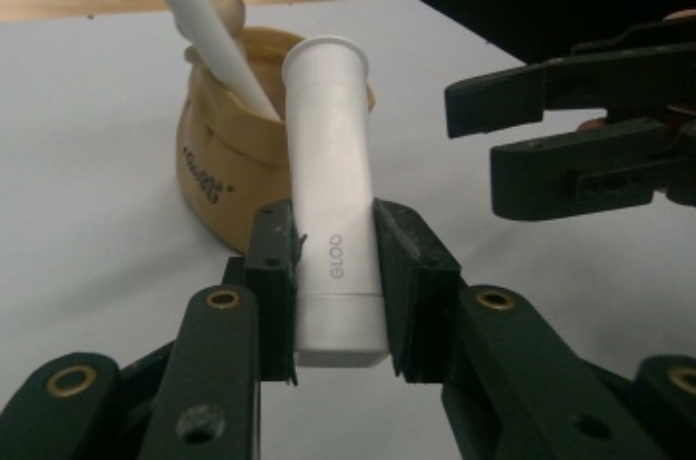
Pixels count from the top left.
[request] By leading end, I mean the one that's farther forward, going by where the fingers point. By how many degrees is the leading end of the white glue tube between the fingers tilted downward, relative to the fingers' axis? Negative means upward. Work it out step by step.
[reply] Ends: upper column 323, row 36; lower column 344, row 367
Axis, lower to upper (right, down, forward): (-0.07, -0.92, 0.38)
Fingers: (-0.13, -0.30, 0.94)
Result: -50
